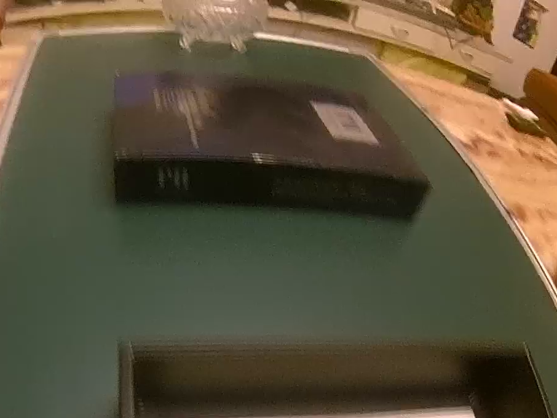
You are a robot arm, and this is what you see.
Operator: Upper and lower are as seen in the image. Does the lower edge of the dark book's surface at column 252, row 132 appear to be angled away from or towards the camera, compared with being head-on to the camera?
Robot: towards
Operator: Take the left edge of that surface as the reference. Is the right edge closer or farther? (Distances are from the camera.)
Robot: farther
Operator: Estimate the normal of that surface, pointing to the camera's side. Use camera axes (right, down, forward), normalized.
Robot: [0.24, -0.75, -0.62]
